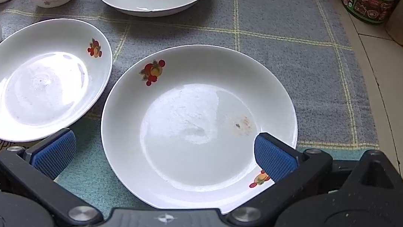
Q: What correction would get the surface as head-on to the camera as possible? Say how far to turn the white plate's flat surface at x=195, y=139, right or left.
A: Turn it left by 3°
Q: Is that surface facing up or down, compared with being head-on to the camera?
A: Up
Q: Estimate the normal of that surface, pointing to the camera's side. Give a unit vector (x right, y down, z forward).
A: [0.07, -0.53, -0.85]
